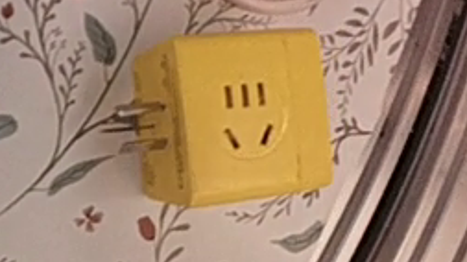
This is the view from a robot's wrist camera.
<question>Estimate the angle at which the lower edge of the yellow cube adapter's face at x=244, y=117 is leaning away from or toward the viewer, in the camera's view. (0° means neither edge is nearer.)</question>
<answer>toward the viewer by 3°</answer>
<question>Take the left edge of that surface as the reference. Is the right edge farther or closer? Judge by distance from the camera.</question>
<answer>farther</answer>
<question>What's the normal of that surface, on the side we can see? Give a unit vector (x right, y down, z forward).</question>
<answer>(0.42, -0.03, -0.91)</answer>
